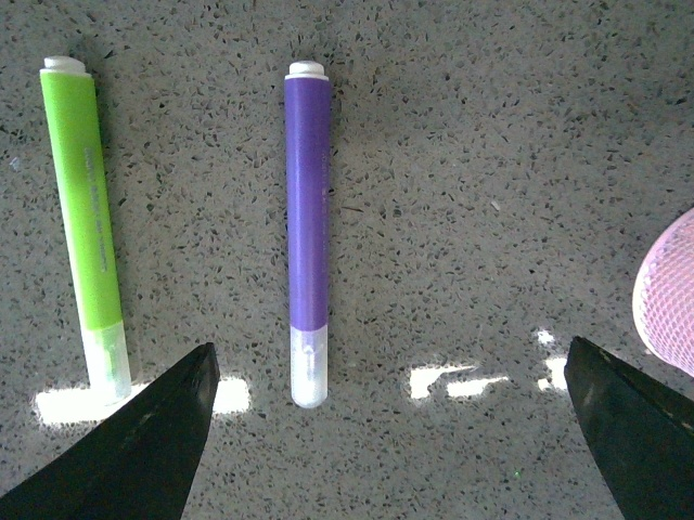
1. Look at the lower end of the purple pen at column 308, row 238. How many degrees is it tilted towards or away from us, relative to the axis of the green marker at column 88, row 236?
1° away from us.
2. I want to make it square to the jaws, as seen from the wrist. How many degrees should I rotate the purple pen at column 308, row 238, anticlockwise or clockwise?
Turn it 1° clockwise.
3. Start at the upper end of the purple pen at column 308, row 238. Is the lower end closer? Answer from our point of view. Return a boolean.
False
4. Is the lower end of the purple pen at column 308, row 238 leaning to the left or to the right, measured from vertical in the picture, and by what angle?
0°.
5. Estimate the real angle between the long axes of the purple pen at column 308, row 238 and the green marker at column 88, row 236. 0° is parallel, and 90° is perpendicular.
1°.
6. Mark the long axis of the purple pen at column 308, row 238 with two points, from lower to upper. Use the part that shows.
column 310, row 407 and column 307, row 62
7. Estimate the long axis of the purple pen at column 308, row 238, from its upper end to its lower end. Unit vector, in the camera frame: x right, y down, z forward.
x=-0.02, y=0.97, z=0.26
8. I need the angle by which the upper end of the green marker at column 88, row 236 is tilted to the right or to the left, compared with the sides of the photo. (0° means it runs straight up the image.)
8° to the left.
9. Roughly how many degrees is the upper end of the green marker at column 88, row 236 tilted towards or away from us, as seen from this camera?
11° towards us.
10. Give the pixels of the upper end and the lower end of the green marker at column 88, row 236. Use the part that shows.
column 62, row 56 and column 112, row 401
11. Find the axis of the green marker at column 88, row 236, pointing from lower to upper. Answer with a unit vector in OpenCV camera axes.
x=0.01, y=-0.97, z=-0.25
